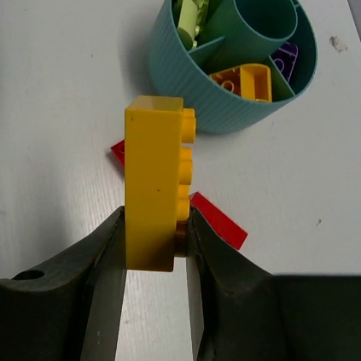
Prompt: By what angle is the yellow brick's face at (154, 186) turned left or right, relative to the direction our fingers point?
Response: Left by 1°

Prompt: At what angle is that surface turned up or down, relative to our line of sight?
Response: Down by 24°

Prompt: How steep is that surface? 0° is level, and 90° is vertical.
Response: 42°

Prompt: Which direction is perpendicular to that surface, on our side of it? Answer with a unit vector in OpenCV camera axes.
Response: x=0.00, y=0.38, z=-0.92

